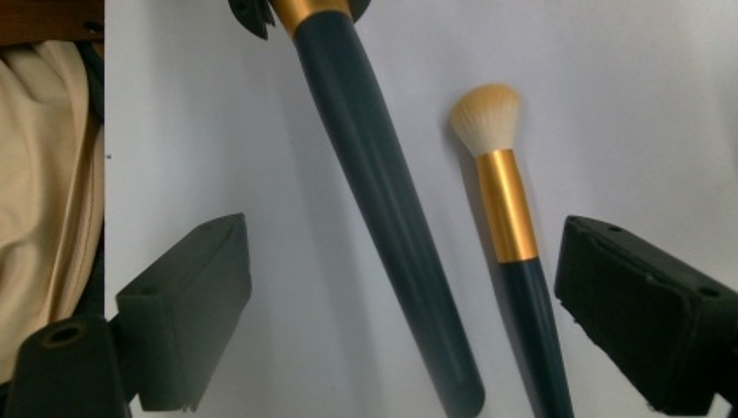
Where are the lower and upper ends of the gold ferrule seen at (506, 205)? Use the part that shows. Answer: (519, 260) and (493, 151)
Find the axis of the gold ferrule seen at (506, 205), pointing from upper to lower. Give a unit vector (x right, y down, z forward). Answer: [0.21, 0.98, -0.04]
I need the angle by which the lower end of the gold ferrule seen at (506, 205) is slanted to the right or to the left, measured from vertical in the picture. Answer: To the right by 13 degrees.
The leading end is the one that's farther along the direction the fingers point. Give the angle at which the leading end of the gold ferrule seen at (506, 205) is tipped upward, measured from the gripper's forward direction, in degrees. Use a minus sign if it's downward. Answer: 70
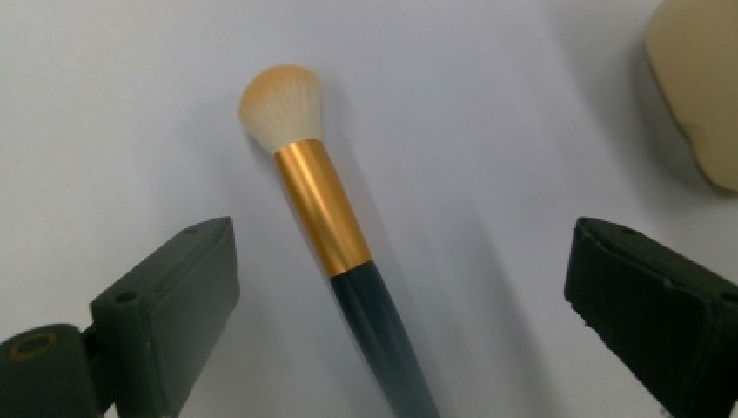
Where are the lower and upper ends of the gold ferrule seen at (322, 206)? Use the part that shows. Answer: (350, 268) and (293, 143)
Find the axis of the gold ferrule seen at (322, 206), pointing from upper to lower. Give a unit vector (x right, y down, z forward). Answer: [0.42, 0.91, -0.05]
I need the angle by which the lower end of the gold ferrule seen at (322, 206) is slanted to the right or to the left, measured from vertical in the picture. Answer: To the right by 24 degrees.
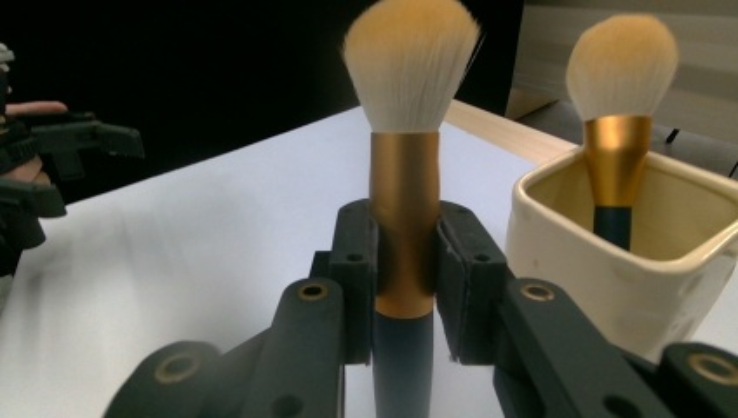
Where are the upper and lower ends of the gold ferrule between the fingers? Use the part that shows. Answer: (405, 132) and (407, 318)
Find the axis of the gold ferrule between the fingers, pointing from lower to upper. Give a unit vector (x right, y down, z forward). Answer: [-0.04, -0.94, -0.34]
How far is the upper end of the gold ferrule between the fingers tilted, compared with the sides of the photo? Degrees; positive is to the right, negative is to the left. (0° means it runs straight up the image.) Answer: -1
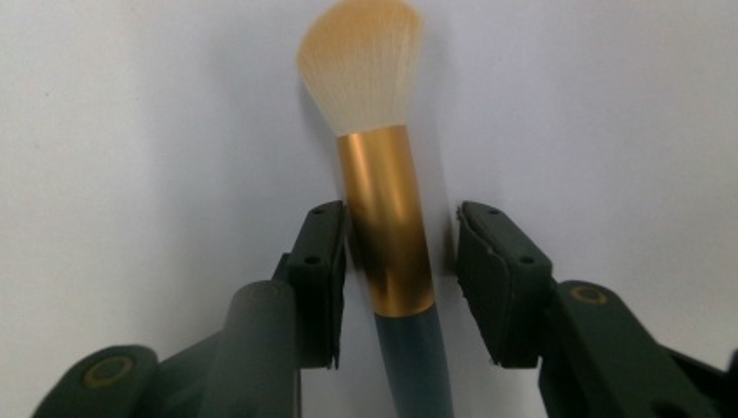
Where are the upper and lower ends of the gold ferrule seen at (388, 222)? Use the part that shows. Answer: (370, 130) and (407, 315)
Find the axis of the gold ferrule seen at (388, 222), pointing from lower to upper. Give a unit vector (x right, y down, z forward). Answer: [-0.20, -0.97, -0.13]
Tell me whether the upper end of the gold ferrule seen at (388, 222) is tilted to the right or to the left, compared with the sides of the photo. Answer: To the left.
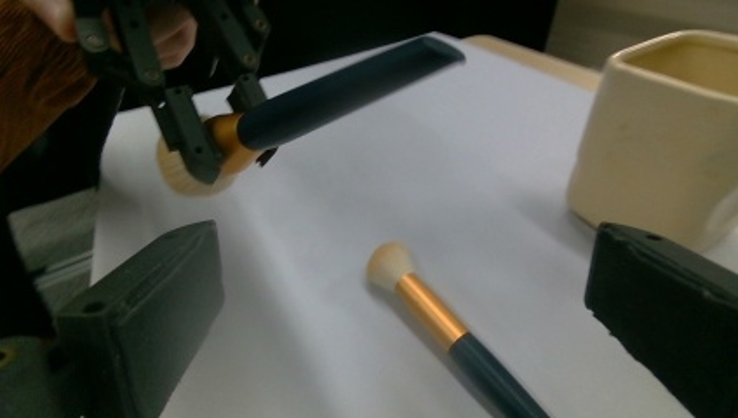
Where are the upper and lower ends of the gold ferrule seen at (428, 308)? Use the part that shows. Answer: (401, 277) and (458, 340)
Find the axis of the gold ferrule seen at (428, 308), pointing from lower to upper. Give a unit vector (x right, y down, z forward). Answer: [-0.56, -0.57, 0.60]
